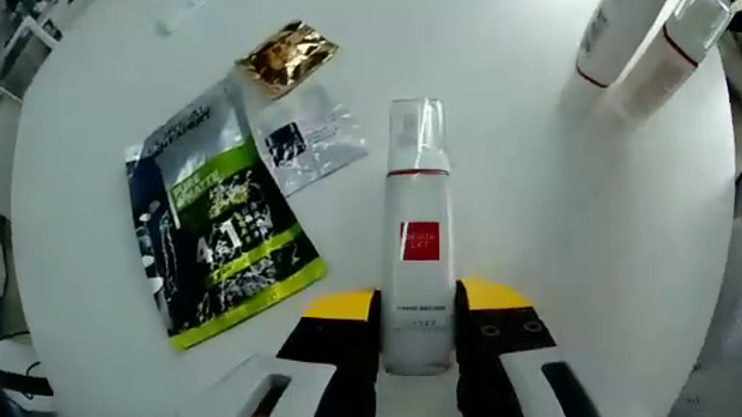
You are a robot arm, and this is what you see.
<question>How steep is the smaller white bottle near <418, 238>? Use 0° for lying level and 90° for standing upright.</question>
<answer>2 deg</answer>
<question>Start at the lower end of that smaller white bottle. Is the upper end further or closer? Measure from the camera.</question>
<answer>Further</answer>
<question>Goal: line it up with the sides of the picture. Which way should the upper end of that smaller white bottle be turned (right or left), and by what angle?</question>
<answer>0 deg</answer>
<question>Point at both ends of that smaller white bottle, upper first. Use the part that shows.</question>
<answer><416, 99> and <418, 375></answer>
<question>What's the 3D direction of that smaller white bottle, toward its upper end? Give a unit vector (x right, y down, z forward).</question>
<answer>[0.05, -0.95, 0.29]</answer>
